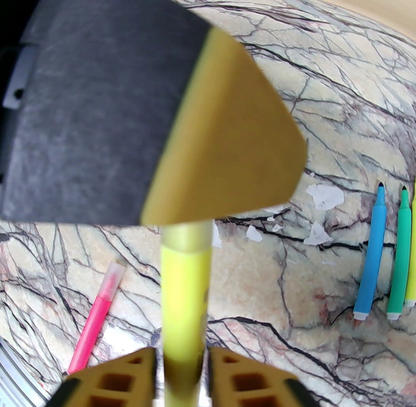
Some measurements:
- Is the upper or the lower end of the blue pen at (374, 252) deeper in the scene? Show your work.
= Ends: upper (380, 182); lower (359, 320)
Axis, lower to upper (right, down, forward): [0.29, -0.92, 0.27]
Result: Upper
